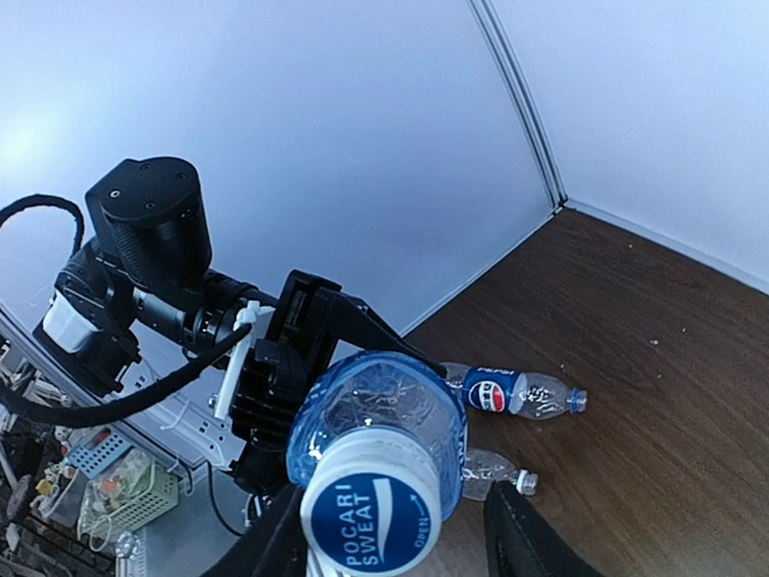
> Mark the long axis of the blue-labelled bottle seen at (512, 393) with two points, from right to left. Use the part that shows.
(586, 404) and (439, 379)
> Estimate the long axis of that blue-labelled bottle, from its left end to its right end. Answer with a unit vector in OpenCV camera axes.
[0.84, 0.08, -0.53]
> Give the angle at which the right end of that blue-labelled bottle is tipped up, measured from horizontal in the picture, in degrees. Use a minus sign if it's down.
-10
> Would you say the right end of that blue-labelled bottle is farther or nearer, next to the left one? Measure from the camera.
nearer
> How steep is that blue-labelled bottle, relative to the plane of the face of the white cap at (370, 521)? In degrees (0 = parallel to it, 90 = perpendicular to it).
32 deg
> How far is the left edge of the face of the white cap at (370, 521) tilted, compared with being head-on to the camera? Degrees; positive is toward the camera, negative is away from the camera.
-3
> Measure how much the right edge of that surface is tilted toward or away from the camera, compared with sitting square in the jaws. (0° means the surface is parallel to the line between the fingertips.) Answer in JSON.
{"direction": "away", "degrees": 1}
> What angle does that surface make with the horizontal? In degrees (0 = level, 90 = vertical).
58 deg
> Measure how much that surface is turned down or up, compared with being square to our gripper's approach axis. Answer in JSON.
{"direction": "up", "degrees": 22}
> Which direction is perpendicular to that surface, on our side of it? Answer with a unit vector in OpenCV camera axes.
[-0.01, 0.04, -1.00]
